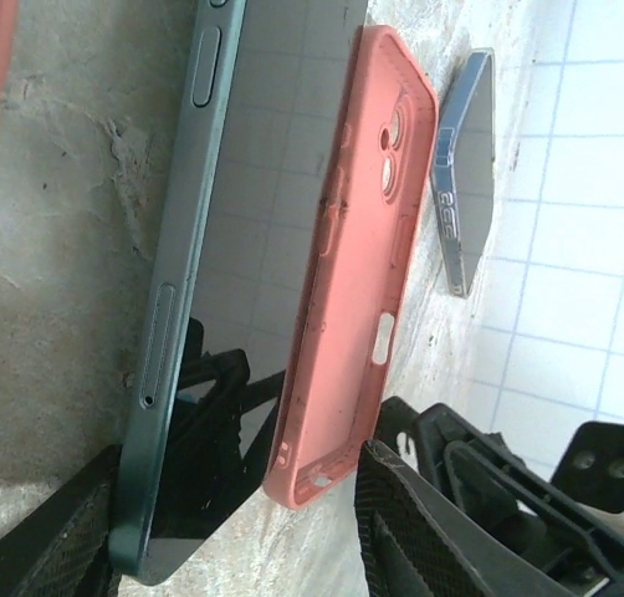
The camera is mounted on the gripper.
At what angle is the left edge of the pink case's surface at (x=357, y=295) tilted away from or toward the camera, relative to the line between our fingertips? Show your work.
Normal (right, down, forward): [0.89, 0.18, -0.42]
Line between the fingertips: [0.99, -0.01, 0.14]
Result: toward by 55°
